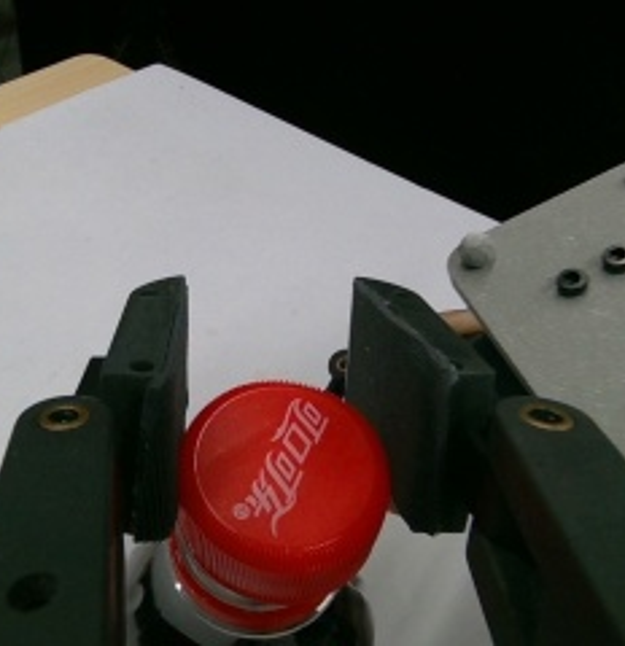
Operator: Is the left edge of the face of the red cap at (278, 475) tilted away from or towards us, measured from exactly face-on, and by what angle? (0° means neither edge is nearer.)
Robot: 7 deg towards
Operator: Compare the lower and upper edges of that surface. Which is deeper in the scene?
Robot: upper
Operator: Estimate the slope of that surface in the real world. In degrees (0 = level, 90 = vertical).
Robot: 5 deg
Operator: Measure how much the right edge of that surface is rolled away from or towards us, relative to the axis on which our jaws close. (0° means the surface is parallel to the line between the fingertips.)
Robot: 2 deg away
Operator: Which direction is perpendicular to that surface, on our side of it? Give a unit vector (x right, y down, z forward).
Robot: x=0.14, y=-0.62, z=-0.77
